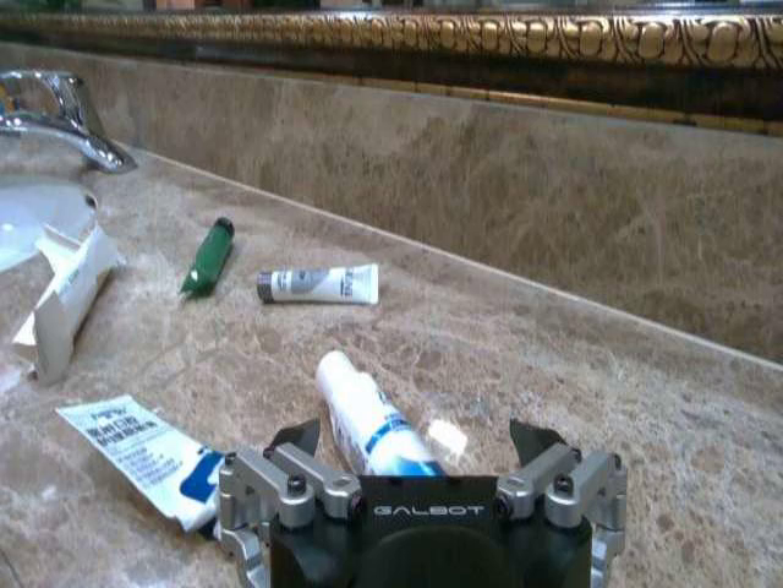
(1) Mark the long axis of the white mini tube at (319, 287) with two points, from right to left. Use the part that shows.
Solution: (378, 286) and (257, 288)
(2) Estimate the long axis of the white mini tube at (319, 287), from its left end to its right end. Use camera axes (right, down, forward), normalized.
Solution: x=1.00, y=-0.01, z=0.04
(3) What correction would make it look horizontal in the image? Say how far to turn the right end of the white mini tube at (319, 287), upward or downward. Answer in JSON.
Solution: {"turn": "down", "degrees": 1}
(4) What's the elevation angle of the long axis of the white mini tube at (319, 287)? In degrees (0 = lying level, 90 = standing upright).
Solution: 37°.
